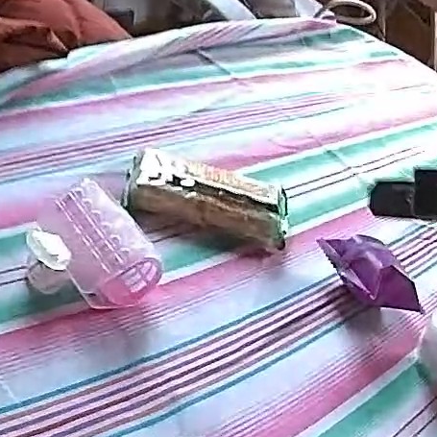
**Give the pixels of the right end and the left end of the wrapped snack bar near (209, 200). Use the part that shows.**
(290, 229) and (128, 173)

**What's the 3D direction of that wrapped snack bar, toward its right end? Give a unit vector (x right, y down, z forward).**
x=0.95, y=0.31, z=0.09

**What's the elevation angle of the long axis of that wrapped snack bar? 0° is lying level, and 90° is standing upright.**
1 degree.

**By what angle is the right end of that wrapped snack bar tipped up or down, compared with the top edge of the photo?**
Down by 19 degrees.

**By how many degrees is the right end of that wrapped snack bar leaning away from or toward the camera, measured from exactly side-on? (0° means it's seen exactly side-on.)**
Away from the camera by 4 degrees.

